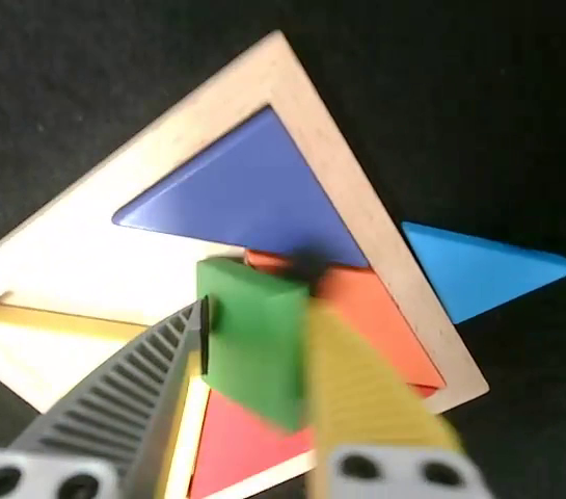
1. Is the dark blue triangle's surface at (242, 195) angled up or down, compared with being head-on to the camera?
down
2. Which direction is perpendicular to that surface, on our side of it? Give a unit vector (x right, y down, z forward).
[0.09, 0.52, -0.85]
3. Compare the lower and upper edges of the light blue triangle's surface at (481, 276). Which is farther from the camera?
lower
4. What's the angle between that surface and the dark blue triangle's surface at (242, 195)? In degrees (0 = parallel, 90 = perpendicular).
1°
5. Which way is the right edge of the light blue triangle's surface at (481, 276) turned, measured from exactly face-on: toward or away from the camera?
away
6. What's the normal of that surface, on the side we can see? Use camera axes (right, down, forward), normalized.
[0.07, 0.50, -0.86]
